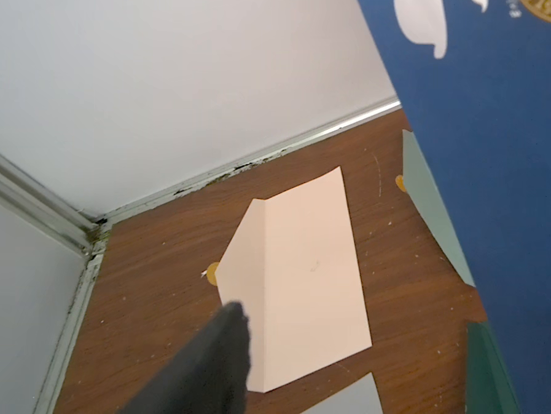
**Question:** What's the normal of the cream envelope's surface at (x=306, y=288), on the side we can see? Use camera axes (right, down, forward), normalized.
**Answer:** (-0.45, -0.52, -0.72)

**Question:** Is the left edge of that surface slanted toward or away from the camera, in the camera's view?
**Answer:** away

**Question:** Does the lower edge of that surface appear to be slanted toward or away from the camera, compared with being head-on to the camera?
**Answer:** toward

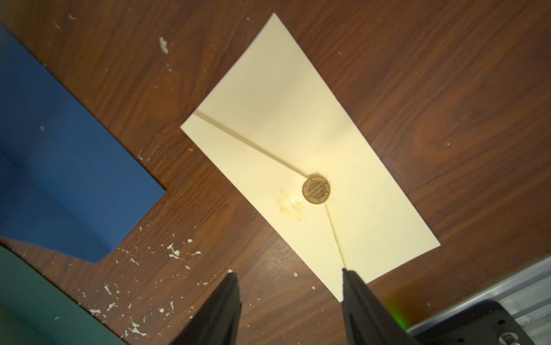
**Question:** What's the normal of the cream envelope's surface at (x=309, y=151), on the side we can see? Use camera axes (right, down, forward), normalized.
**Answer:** (-0.11, 0.23, -0.97)

